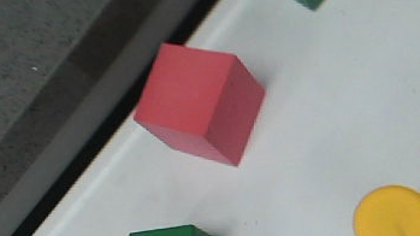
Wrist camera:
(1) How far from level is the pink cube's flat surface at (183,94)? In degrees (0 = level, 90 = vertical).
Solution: 1°
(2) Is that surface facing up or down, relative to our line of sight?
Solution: up
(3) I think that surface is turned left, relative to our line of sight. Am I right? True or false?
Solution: true
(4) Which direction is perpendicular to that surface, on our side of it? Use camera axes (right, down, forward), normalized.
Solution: x=-0.44, y=-0.35, z=-0.83
